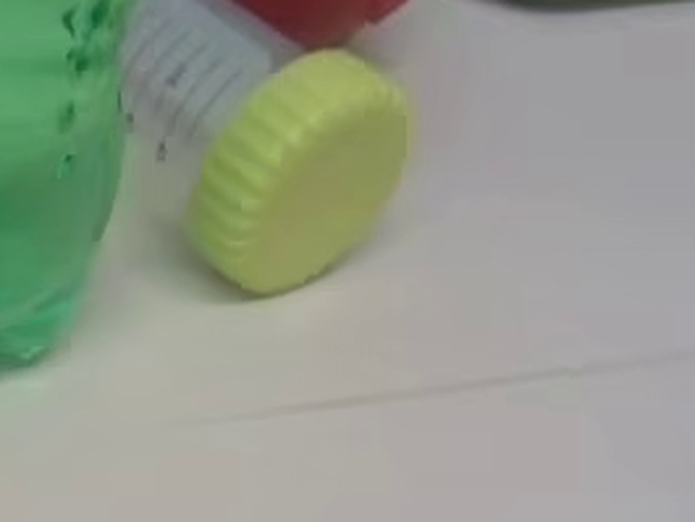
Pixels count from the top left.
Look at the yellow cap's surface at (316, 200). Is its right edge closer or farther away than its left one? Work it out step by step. Normal (right, down, forward): [0.66, 0.50, -0.55]
Result: farther away
